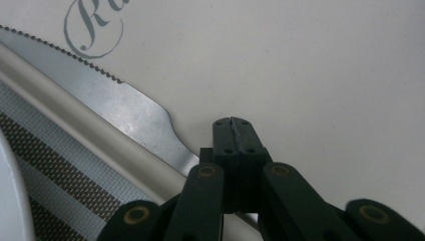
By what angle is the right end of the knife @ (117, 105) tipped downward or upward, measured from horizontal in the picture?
35 deg down
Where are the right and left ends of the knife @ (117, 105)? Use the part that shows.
(197, 162) and (2, 23)
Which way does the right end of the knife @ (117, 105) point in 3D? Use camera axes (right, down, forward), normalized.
x=0.81, y=0.58, z=0.03
